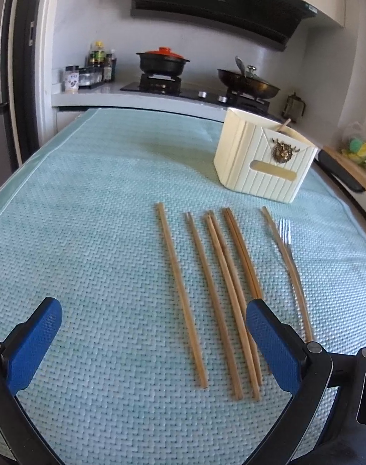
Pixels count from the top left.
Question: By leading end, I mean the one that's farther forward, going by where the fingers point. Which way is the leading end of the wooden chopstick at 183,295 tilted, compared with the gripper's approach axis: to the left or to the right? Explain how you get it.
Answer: Ends: upper 159,203; lower 205,388
Axis, lower to upper (right, down, forward): (-0.23, -0.70, 0.68)
Fingers: (-0.14, -0.25, 0.96)
Result: to the left

